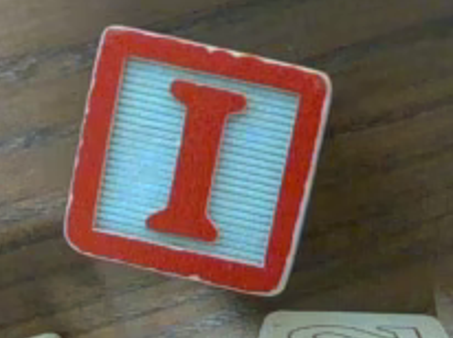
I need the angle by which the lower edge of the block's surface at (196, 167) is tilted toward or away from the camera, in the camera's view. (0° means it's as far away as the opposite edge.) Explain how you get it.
Normal (right, down, forward): (-0.16, 0.04, -0.99)
Result: 2° away
